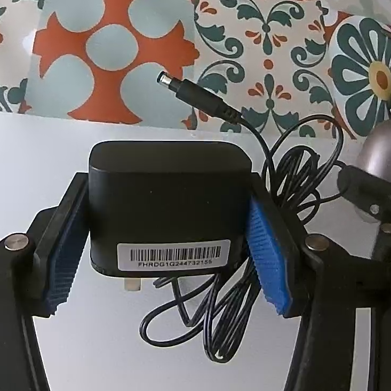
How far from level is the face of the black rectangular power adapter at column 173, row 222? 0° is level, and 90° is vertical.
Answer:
10 degrees
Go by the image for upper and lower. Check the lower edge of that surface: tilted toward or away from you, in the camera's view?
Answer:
away
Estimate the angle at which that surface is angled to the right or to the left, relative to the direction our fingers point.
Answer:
right by 3 degrees
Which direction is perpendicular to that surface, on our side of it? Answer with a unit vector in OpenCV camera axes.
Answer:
[0.15, 0.19, -0.97]
